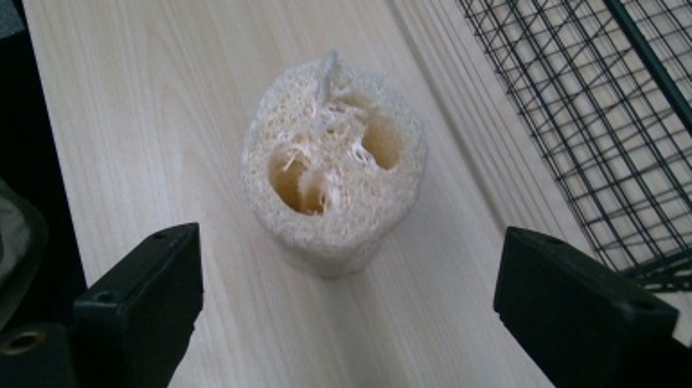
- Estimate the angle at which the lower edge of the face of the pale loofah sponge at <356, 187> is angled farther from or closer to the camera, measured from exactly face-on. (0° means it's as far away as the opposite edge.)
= Closer to the camera by 7°
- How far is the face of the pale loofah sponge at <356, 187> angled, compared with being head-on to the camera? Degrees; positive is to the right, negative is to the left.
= 8
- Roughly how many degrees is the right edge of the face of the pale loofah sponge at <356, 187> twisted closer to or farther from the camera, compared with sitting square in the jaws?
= Farther from the camera by 1°
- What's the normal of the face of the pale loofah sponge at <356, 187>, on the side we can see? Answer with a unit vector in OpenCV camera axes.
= [0.12, -0.11, -0.99]
